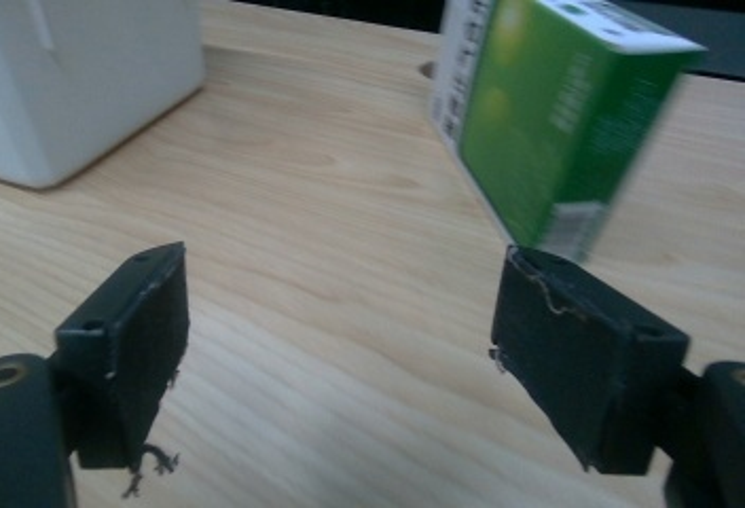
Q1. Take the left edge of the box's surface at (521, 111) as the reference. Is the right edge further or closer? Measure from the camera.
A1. closer

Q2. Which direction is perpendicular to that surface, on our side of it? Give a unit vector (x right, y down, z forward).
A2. (-0.97, 0.07, -0.23)

